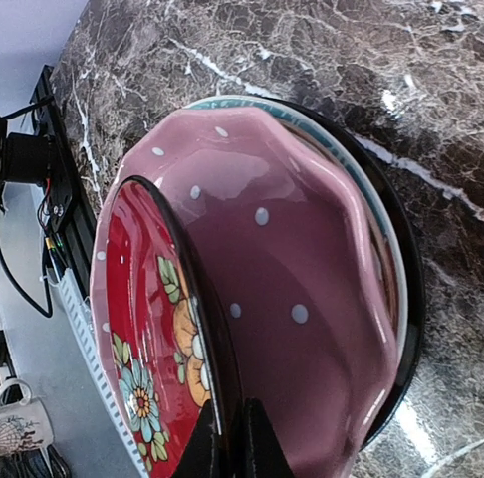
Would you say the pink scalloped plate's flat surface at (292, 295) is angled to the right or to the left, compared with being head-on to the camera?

left

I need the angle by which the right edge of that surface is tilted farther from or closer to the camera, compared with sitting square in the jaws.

46° closer

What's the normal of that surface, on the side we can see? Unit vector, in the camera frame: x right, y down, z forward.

(-0.70, -0.05, -0.71)

